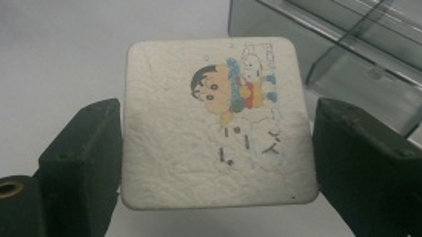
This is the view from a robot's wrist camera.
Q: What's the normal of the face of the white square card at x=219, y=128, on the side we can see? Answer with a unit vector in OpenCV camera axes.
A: [0.04, -0.33, -0.94]
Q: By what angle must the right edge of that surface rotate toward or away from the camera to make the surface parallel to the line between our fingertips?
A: turn it away from the camera by 1 degree
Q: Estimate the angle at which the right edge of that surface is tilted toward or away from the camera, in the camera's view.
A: away by 4 degrees
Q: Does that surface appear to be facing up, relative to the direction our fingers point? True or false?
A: true
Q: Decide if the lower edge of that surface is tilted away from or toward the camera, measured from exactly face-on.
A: toward
